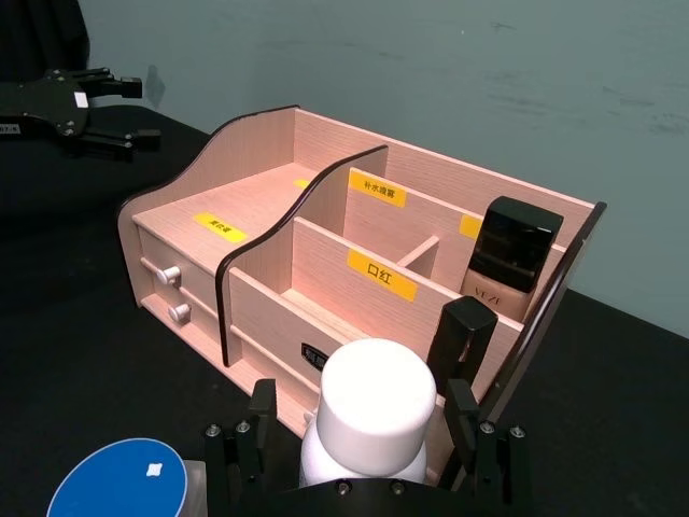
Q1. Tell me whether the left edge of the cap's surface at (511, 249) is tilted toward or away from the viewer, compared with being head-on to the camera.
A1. away from the viewer

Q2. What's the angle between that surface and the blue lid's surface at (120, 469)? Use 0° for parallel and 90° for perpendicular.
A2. 89 deg

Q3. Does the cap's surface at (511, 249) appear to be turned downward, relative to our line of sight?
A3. yes

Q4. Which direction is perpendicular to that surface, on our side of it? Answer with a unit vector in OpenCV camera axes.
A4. (-0.57, 0.41, -0.71)

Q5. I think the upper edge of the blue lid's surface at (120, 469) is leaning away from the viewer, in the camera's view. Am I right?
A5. yes

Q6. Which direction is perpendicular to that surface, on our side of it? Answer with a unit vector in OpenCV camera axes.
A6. (0.04, -0.84, -0.54)

